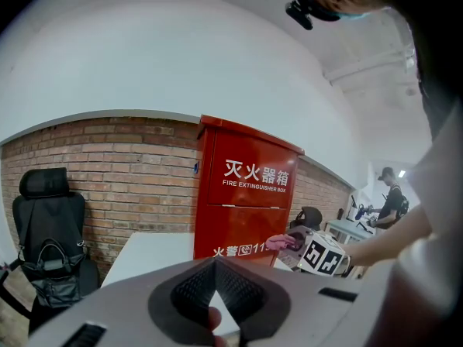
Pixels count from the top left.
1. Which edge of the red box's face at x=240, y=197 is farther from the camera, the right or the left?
Right.
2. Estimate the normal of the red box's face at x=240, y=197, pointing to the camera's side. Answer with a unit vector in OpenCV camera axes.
[0.38, -0.01, -0.93]
